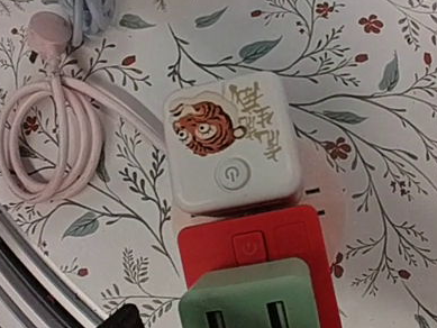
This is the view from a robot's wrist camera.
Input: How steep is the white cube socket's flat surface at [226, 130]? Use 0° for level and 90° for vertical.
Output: 2°
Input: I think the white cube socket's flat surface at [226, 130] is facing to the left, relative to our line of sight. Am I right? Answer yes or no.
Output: yes
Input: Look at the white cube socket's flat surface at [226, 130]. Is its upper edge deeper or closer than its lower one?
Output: deeper
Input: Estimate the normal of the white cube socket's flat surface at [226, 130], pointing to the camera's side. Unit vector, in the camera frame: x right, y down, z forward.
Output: (-0.21, -0.14, -0.97)
